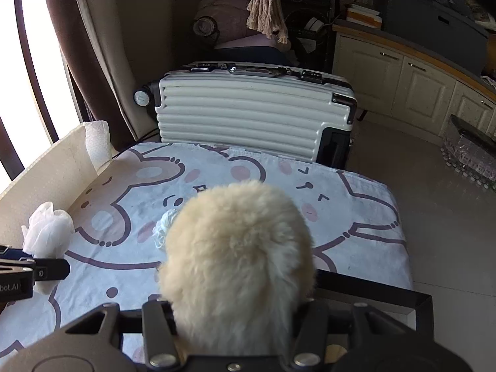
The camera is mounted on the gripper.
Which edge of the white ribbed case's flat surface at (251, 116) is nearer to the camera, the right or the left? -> The right edge.
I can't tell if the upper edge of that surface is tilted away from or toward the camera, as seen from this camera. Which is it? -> Toward.
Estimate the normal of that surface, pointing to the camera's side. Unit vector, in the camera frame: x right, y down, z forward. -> [-0.24, 0.61, -0.76]
